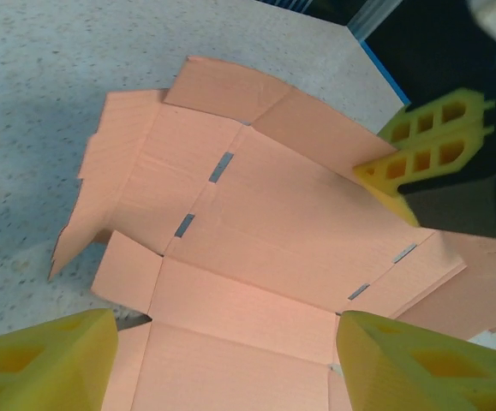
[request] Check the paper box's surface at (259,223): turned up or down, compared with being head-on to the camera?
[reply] down
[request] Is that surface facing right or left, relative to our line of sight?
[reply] right
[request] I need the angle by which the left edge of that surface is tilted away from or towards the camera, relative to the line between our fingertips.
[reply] 5° towards the camera
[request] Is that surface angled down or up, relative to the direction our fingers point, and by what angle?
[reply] 9° down
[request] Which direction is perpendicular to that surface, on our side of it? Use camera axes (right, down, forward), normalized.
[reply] [0.13, 0.59, -0.80]
